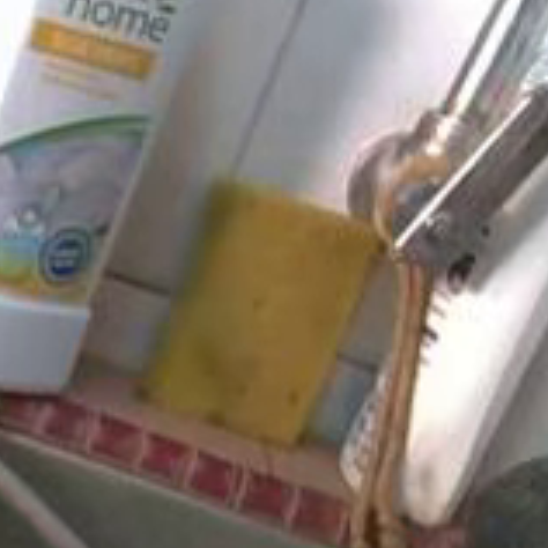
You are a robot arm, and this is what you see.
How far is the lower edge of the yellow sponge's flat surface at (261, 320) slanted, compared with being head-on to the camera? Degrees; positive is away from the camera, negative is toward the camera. 15
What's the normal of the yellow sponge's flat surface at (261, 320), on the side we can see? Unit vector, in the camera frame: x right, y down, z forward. [0.14, 0.22, -0.97]
